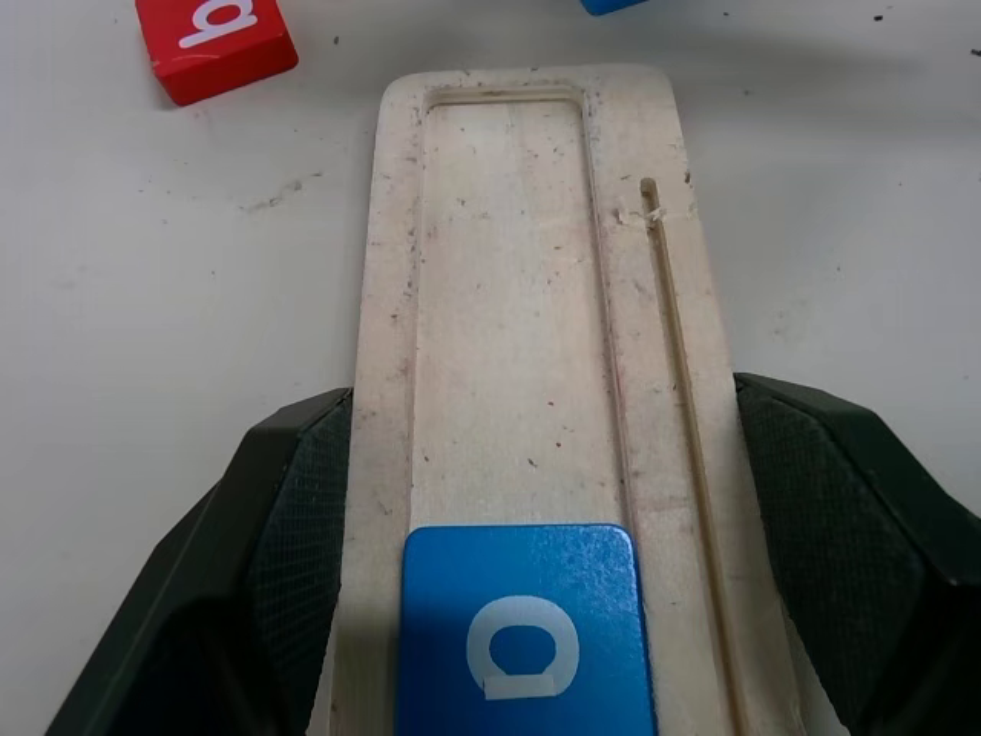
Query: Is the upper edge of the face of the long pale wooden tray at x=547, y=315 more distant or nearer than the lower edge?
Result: more distant
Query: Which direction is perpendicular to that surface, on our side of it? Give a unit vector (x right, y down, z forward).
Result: (-0.07, -0.39, -0.92)
